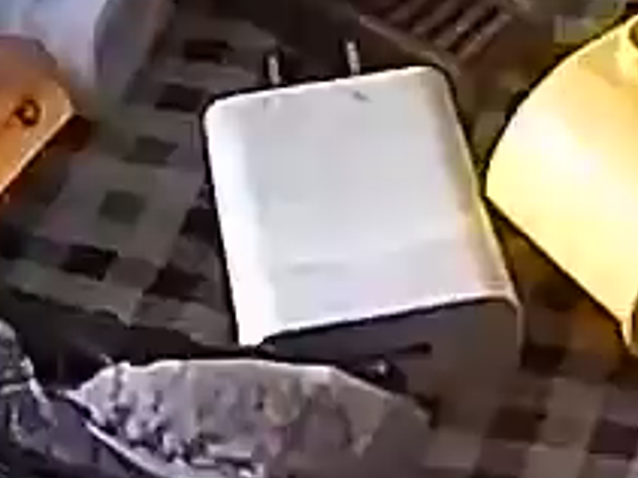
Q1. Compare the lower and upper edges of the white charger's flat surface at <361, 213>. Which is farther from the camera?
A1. Upper.

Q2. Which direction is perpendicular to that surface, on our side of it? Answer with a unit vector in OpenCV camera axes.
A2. x=-0.09, y=-0.64, z=-0.77

